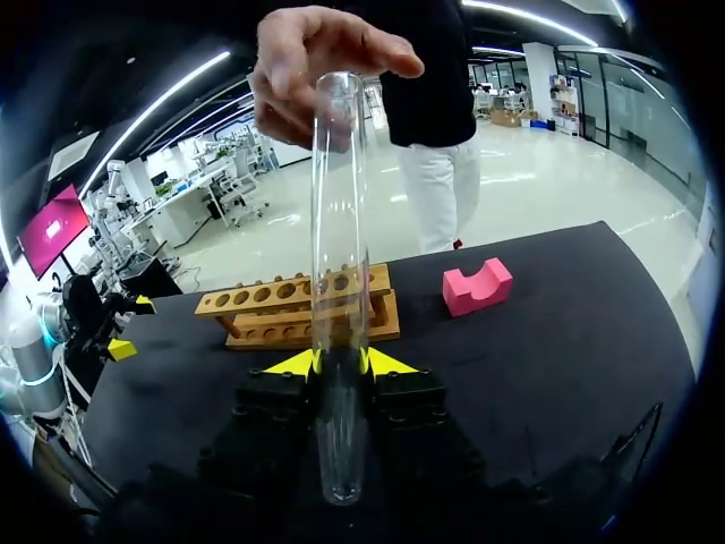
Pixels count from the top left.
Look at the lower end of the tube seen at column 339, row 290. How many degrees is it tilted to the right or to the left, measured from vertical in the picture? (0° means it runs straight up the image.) to the right by 1 deg
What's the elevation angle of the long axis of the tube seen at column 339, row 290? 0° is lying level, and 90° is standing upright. 47 deg
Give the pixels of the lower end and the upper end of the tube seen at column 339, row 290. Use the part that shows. column 344, row 504 and column 339, row 73
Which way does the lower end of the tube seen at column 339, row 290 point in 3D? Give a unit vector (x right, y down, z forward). [0.01, 1.00, -0.02]
